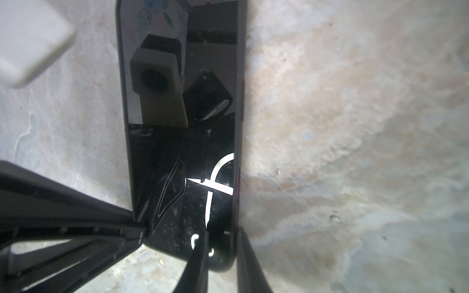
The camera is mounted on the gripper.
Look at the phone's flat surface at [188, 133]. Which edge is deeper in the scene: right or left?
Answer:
Left.
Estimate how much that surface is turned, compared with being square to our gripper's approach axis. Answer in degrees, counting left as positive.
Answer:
18
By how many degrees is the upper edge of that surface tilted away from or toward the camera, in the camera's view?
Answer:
5 degrees toward.
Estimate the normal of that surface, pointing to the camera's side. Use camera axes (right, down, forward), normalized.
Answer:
x=-0.21, y=0.15, z=-0.97
